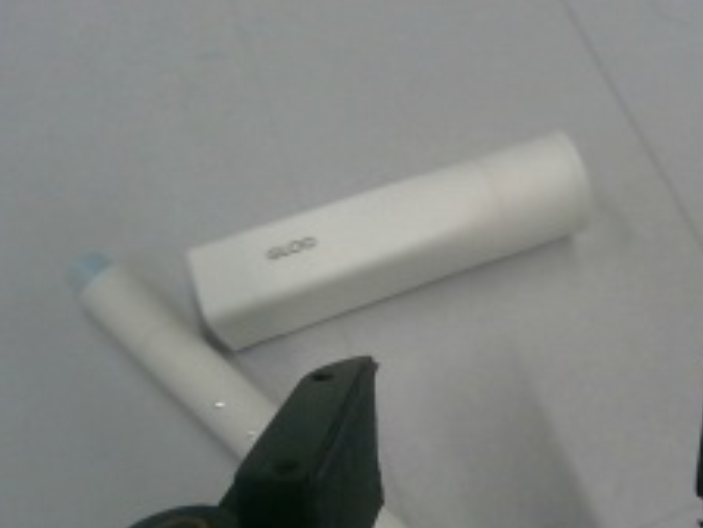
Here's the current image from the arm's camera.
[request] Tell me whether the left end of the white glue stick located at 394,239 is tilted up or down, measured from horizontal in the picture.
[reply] down
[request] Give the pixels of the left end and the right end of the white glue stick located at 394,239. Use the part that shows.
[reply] 198,302 and 585,178
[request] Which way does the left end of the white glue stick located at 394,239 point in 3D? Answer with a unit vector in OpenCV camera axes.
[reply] (-0.95, 0.32, 0.01)
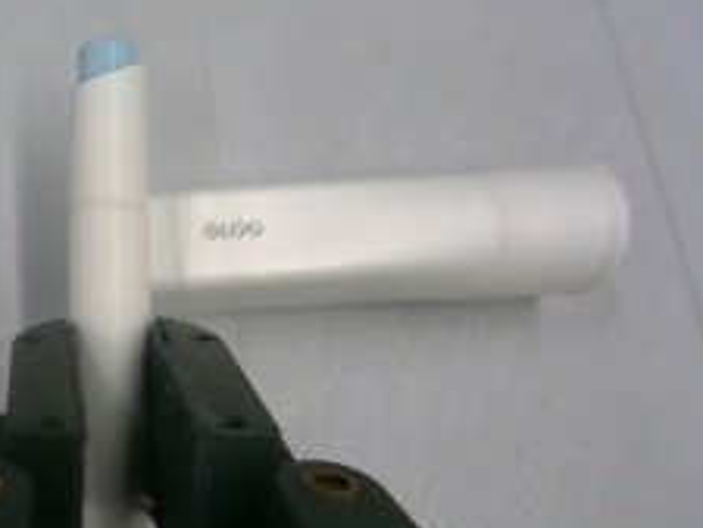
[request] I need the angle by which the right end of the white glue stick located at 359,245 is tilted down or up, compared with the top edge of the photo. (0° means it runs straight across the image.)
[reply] 3° up
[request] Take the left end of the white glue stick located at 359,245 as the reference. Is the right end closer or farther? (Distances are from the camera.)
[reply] farther
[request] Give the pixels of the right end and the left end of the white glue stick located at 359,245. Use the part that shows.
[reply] 626,231 and 152,256
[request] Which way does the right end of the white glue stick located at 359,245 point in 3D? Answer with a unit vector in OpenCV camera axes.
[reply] (0.93, -0.03, 0.36)
